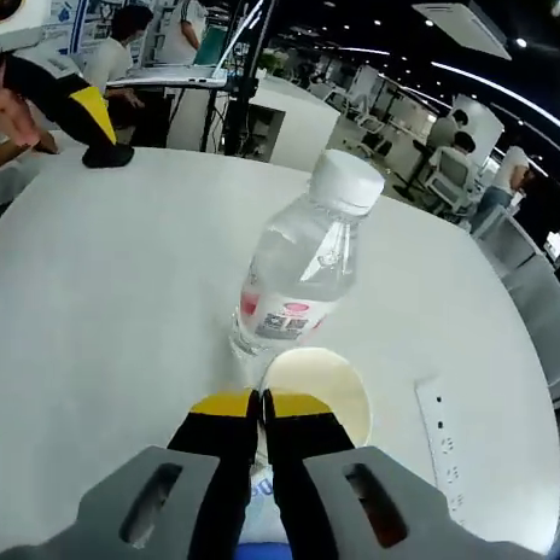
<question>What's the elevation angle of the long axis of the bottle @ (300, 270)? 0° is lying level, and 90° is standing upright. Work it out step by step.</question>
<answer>Ends: upper (360, 158); lower (234, 380)
Axis, lower to upper (right, down, forward): (0.37, -0.71, -0.60)
Up: (0.32, -0.62, -0.72)
Result: 81 degrees</answer>
